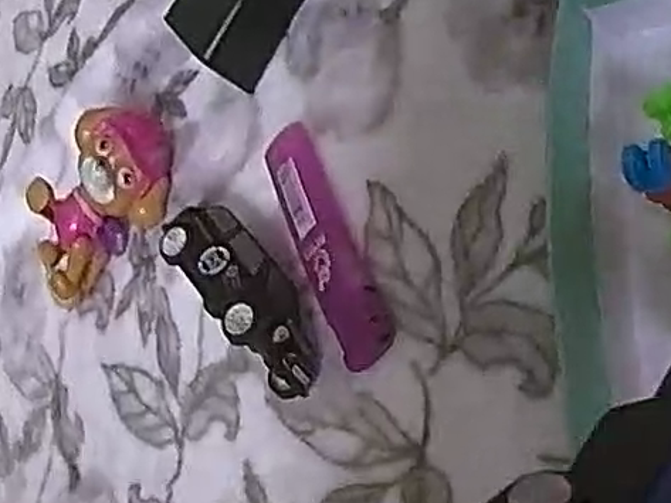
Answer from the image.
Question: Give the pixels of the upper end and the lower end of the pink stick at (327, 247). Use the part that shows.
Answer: (283, 127) and (380, 363)

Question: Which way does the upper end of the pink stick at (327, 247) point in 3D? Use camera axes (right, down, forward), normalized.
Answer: x=-0.34, y=-0.77, z=0.54

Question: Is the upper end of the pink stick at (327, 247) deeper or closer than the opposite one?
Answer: deeper

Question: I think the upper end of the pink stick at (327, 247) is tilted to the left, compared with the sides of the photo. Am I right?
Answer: yes

